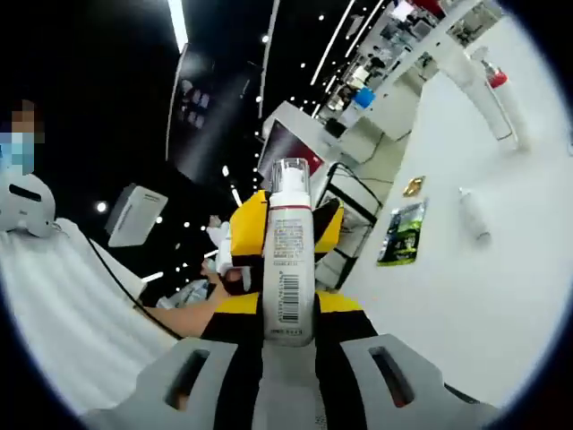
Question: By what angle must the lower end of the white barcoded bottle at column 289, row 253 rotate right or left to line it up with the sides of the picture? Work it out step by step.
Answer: Ends: lower column 289, row 346; upper column 288, row 158
Result: 0°

